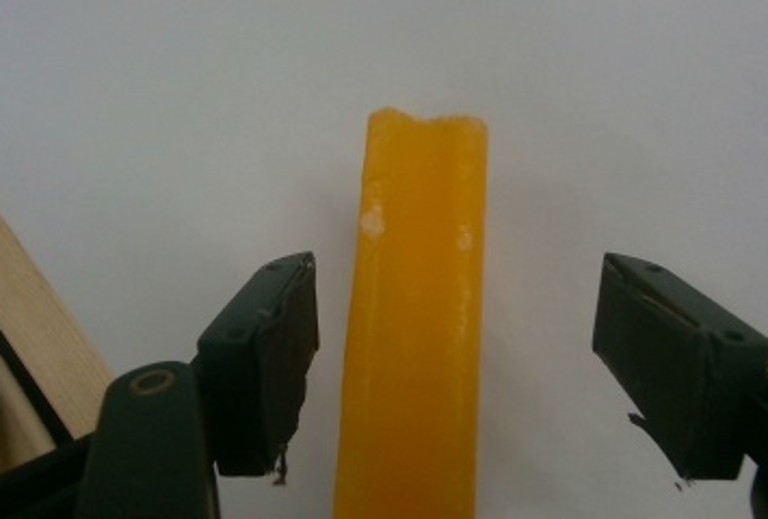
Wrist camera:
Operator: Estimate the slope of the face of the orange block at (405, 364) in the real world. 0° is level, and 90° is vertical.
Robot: 2°
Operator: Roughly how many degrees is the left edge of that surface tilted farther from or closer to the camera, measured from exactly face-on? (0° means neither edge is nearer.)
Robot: 3° farther
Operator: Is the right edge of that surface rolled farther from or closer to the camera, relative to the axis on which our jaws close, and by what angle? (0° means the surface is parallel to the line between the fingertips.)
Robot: 2° closer
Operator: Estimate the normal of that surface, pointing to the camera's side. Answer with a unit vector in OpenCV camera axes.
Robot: (-0.09, -0.14, -0.99)
